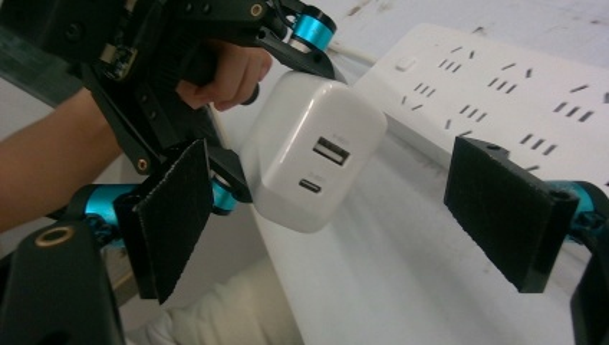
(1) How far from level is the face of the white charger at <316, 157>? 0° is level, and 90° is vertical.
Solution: 56 degrees
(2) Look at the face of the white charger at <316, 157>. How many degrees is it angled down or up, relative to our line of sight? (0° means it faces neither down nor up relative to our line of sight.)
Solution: 12 degrees down
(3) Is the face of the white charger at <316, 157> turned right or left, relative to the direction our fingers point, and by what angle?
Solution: 2 degrees left
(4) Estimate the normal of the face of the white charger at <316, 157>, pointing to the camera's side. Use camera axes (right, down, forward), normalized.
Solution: [-0.03, 0.26, -0.96]
